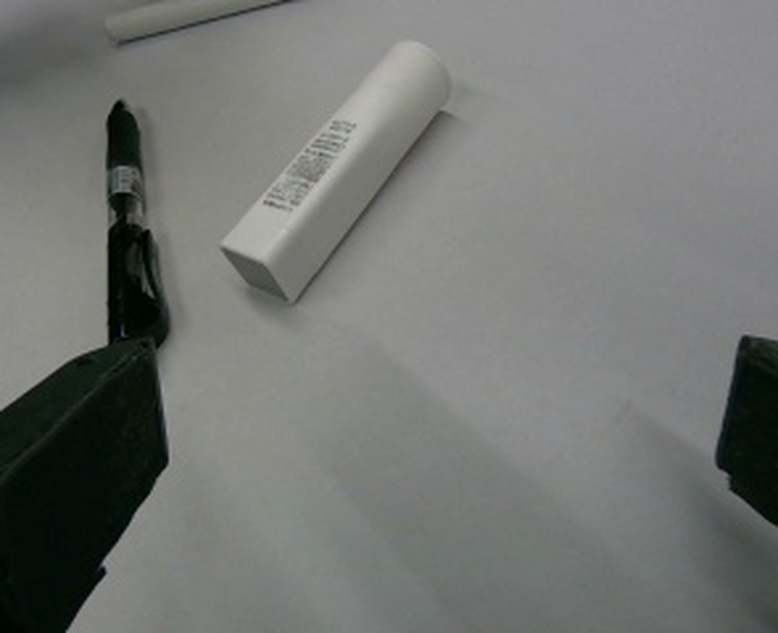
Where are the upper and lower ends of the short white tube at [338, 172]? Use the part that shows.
[431, 51] and [251, 285]
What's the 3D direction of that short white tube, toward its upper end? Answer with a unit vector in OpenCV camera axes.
(0.52, -0.79, 0.33)
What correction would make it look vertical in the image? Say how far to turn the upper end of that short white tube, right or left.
turn it left by 38 degrees
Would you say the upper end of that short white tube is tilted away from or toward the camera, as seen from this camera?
away
